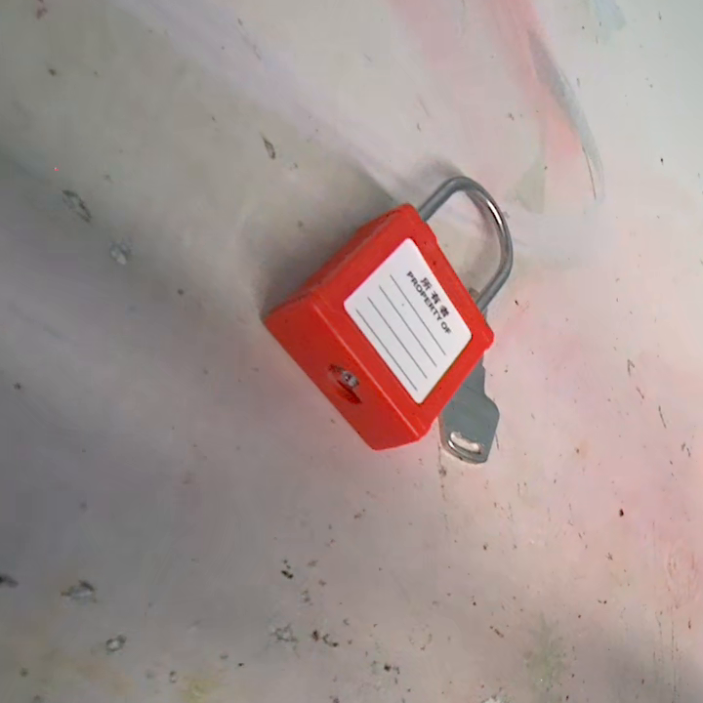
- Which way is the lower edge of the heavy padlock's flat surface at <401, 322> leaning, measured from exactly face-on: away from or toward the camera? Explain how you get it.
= Normal (right, down, forward): [0.56, -0.24, -0.79]
Result: Toward.
